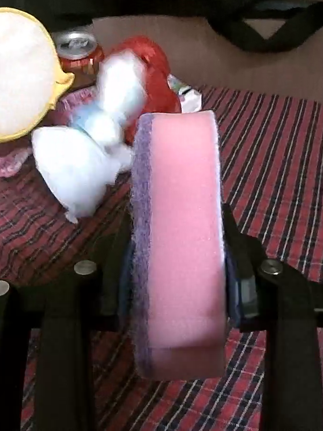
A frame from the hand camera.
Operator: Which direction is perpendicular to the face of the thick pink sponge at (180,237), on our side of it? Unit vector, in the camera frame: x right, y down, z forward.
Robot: [-0.10, -0.24, -0.97]
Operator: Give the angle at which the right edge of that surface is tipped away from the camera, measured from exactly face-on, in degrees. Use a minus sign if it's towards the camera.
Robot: -2
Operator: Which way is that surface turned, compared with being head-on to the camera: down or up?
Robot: up
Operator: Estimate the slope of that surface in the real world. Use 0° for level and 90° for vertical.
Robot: 24°
